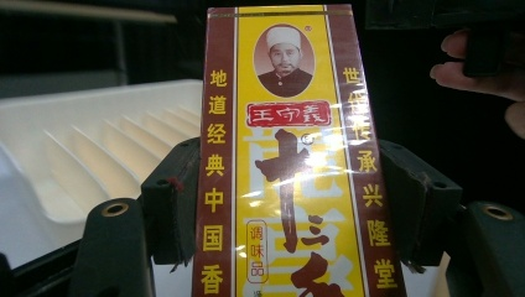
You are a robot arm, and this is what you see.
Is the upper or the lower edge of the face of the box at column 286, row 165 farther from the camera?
the upper edge
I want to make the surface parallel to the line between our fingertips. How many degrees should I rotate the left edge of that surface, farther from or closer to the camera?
turn it farther from the camera by 1°
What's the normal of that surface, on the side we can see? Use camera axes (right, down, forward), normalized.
(0.01, -0.37, -0.93)
